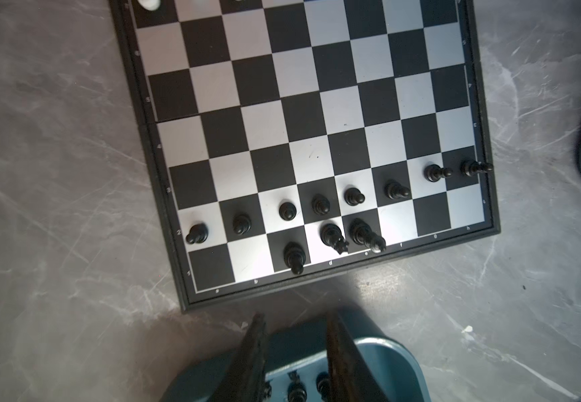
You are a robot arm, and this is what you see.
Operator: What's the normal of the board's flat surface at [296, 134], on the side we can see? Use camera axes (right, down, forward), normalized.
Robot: (0.06, 0.08, -1.00)
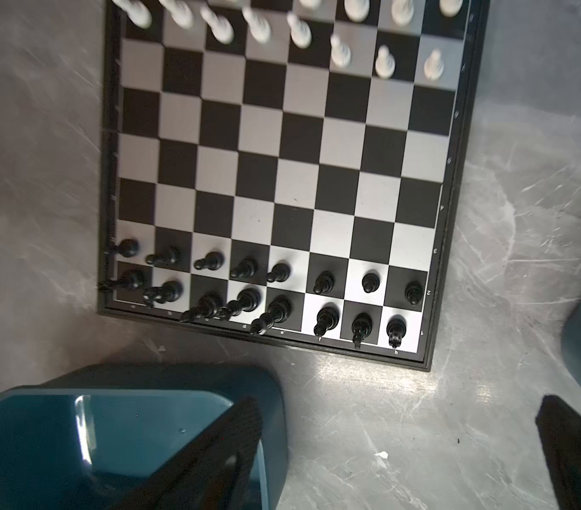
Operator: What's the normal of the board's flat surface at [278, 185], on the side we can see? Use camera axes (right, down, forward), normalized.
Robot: (-0.38, 0.14, -0.91)
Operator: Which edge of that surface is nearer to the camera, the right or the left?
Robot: right
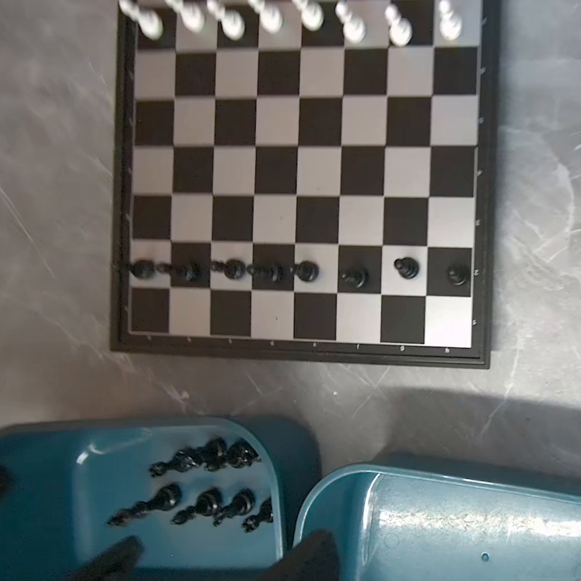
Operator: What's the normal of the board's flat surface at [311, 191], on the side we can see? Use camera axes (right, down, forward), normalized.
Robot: (-0.58, -0.08, -0.81)
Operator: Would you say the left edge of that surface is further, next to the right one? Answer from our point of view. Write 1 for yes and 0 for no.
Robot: 1
